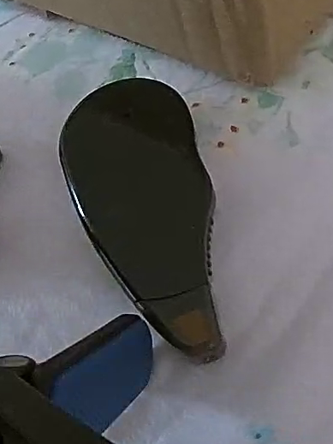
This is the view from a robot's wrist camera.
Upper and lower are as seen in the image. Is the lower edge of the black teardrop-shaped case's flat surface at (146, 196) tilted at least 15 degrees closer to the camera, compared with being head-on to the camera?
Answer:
yes
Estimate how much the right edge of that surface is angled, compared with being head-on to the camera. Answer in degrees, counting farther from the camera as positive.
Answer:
-13
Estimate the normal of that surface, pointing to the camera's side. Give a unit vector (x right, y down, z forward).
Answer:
x=-0.17, y=-0.50, z=-0.85
